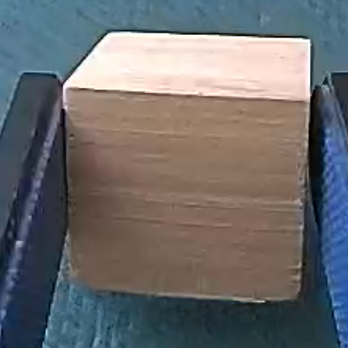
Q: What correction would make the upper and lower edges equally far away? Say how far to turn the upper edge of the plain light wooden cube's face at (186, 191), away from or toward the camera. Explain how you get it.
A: Normal (right, down, forward): [-0.14, 0.48, -0.87]
Result: turn it away from the camera by 30 deg
